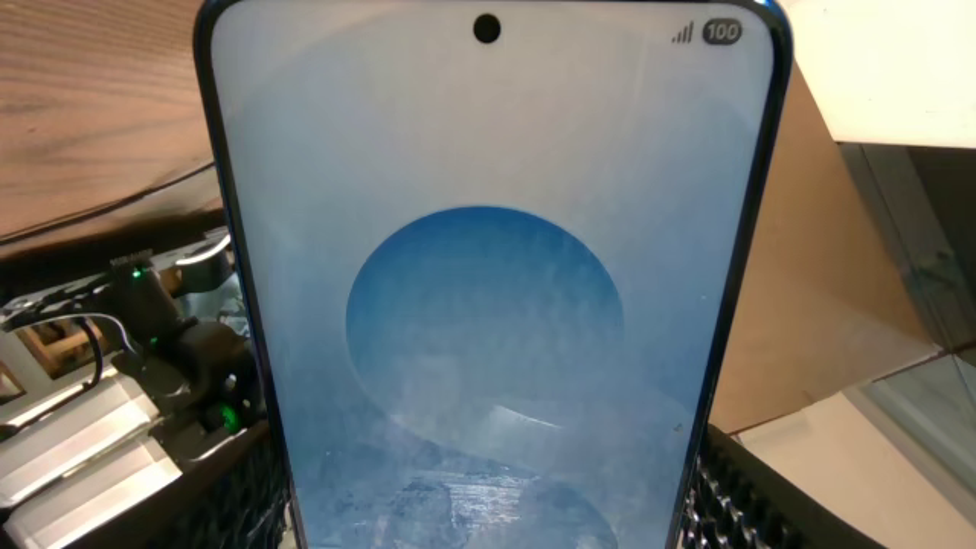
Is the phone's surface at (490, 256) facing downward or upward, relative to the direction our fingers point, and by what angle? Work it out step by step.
Normal (right, down, forward): (-0.04, 0.38, -0.92)
Fingers: (0.01, -0.44, 0.90)
Result: 3 deg up

